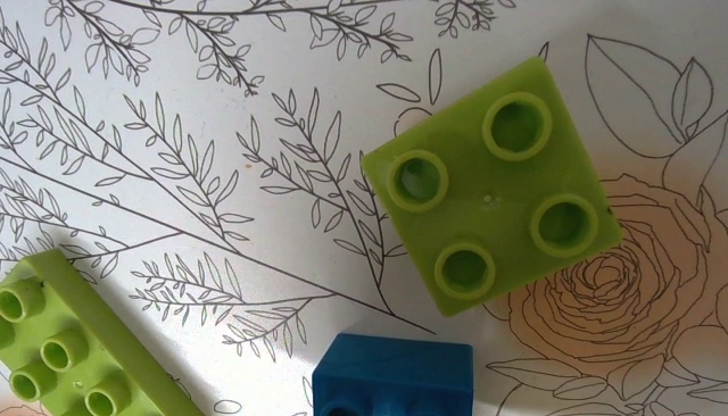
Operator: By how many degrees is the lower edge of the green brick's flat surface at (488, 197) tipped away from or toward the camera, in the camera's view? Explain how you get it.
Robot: Normal (right, down, forward): x=-0.23, y=0.10, z=-0.97
Result: away by 4°
